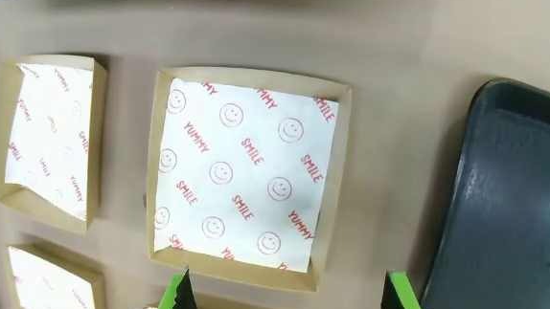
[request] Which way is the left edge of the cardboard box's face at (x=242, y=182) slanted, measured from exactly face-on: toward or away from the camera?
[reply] Away
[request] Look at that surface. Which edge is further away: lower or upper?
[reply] Lower
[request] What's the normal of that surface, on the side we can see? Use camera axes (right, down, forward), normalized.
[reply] [-0.15, 0.13, -0.98]
